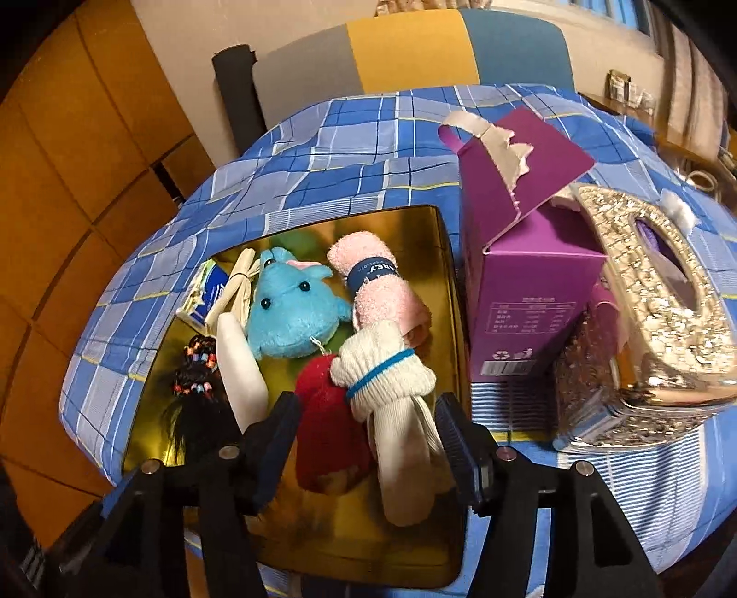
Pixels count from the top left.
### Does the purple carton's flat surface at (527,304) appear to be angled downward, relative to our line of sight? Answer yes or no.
Yes

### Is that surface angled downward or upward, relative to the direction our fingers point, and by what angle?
39° downward

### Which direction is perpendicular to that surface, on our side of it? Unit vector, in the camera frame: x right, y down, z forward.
x=-0.13, y=0.75, z=-0.65

